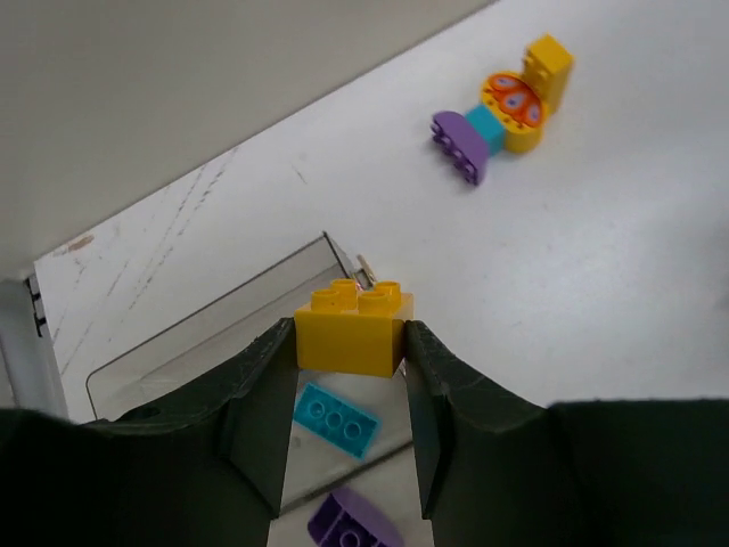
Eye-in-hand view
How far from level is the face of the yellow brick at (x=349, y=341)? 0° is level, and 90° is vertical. 21°
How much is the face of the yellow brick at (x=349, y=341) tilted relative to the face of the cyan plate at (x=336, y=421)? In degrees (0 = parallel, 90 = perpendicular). 21°
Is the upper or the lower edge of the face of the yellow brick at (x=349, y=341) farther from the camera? Lower
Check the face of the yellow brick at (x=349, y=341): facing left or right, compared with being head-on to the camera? Left
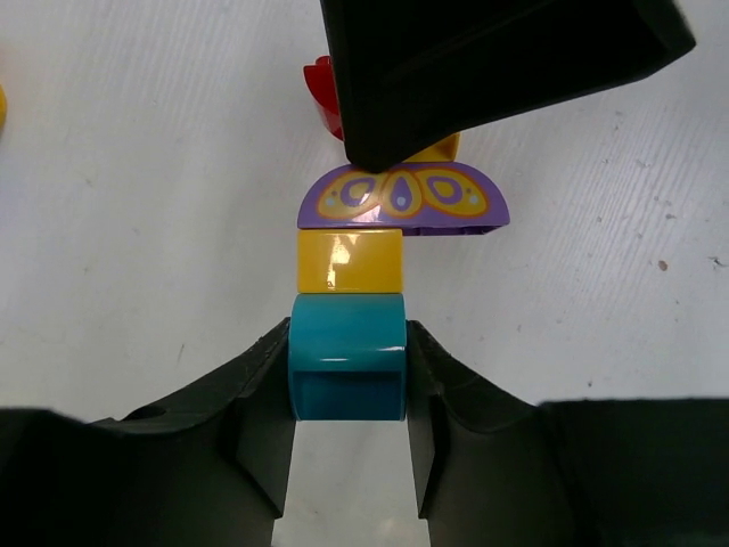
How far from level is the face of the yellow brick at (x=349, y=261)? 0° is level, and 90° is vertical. 5°
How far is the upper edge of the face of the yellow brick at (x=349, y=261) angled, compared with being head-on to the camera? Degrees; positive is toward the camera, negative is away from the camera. -1
